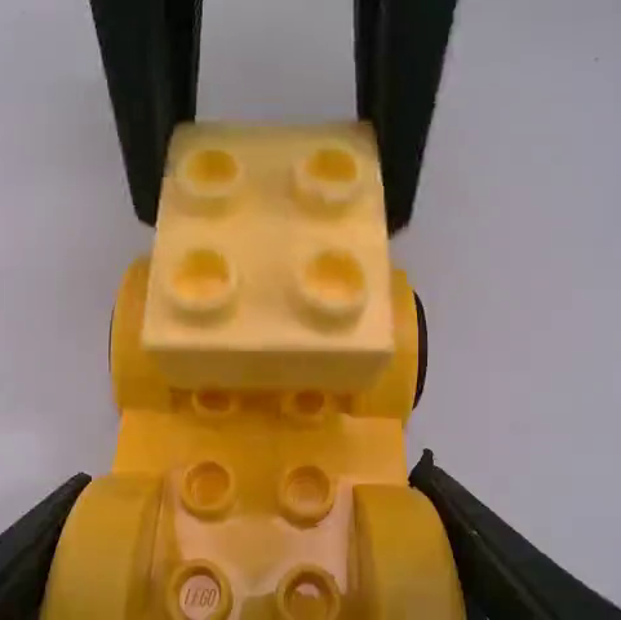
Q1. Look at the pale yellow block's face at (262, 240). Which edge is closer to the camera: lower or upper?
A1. lower

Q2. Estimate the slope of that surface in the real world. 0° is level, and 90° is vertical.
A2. 13 deg

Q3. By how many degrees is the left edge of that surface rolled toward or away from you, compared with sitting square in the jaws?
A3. 1 deg away

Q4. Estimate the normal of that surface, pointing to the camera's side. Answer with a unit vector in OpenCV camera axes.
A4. [0.08, -0.36, -0.93]

